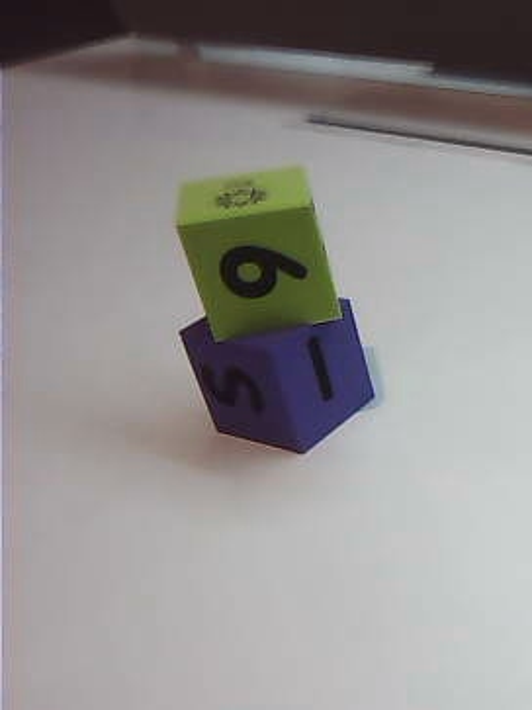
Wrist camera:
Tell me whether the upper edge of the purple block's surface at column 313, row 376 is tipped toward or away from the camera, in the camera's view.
Toward the camera.
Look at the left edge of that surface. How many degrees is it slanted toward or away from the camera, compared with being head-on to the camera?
Toward the camera by 46°.
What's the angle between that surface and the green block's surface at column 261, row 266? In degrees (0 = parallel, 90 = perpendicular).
41°.
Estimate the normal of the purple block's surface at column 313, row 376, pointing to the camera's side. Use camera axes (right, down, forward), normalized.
x=0.67, y=0.16, z=-0.72
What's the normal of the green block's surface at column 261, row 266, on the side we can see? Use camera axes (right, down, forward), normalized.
x=0.06, y=0.47, z=-0.88
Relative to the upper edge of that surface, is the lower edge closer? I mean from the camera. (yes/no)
No.
